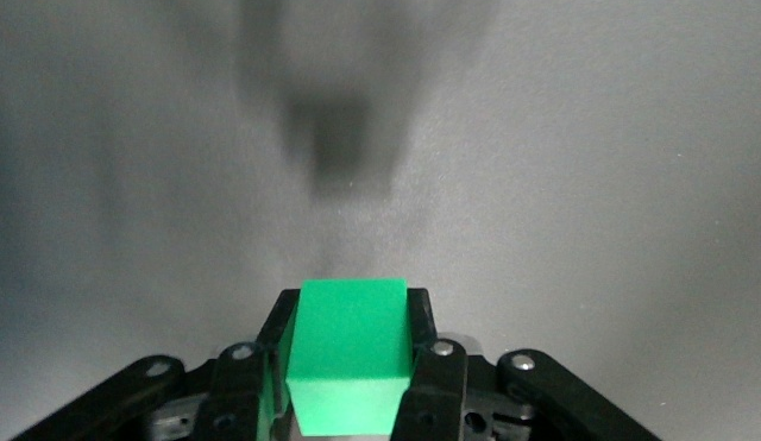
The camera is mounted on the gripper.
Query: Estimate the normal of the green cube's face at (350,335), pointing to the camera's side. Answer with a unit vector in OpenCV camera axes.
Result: (-0.02, -0.74, -0.67)
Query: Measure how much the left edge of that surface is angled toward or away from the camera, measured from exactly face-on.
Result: 5° away from the camera
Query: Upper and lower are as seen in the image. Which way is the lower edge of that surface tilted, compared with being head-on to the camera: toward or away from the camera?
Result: toward the camera
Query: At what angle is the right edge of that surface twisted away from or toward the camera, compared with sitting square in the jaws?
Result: 0°
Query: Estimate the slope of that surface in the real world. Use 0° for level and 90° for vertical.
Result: 86°
